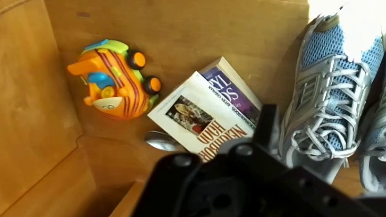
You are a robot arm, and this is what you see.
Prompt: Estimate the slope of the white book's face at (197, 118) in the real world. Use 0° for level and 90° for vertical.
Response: 1 degree.

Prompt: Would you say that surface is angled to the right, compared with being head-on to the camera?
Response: No.

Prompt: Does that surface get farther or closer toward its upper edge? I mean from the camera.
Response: Closer.

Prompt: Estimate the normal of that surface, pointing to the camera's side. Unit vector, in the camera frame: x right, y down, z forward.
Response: [-0.38, 0.52, -0.76]

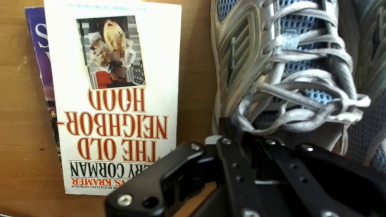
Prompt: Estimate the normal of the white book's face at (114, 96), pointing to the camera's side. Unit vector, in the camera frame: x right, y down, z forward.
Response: [0.03, 0.27, -0.96]

